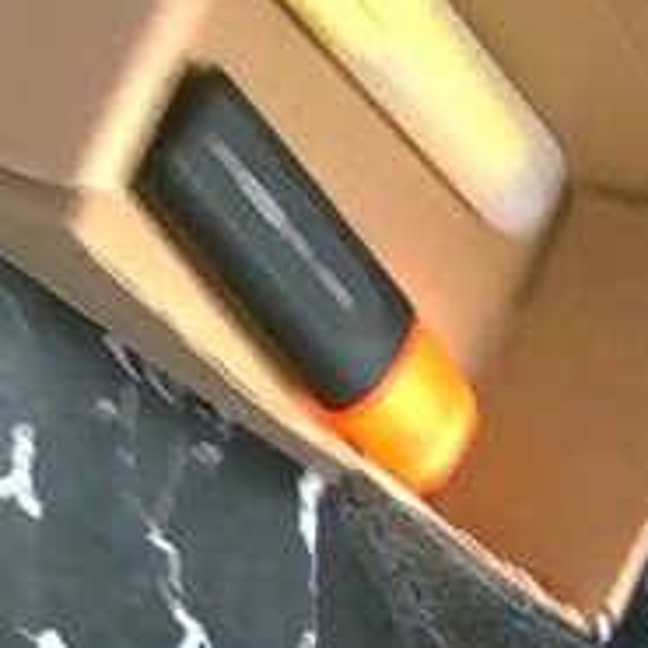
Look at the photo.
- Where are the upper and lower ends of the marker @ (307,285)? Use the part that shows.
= (154,104) and (462,468)
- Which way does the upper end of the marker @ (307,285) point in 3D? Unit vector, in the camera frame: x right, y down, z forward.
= (-0.49, -0.58, -0.65)
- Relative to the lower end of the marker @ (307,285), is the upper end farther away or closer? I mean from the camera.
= Closer.
